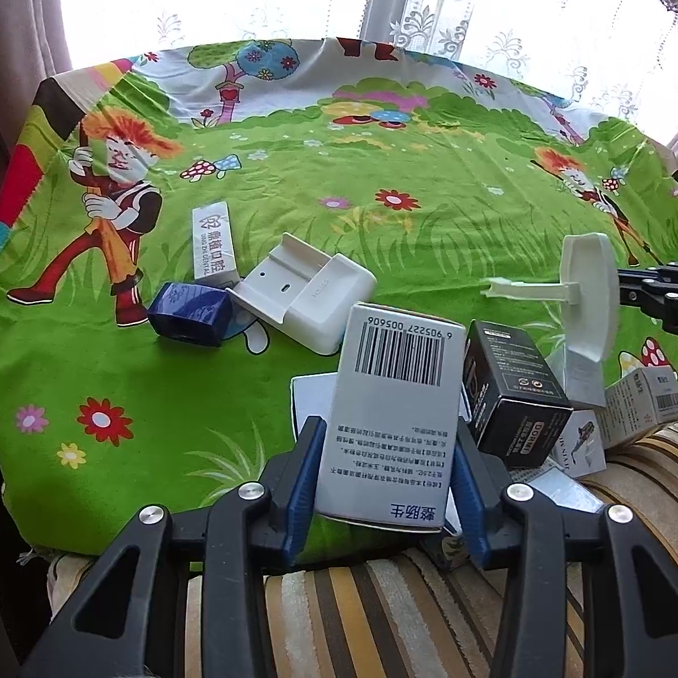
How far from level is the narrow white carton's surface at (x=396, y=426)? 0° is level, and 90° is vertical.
12°.
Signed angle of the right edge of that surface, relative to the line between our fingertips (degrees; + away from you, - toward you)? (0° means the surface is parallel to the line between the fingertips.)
7
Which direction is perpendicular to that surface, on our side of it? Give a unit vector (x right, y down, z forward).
x=0.02, y=-0.32, z=-0.95
